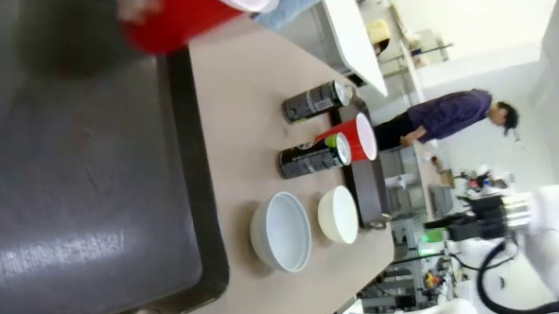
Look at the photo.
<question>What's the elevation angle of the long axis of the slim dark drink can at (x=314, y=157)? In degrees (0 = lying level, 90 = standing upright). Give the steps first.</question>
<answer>Ends: right (x=350, y=148); left (x=278, y=167)
Axis, left to right (right, down, forward): (0.83, -0.24, -0.50)
Up: (0.84, -0.25, -0.49)
Result: 89°.</answer>
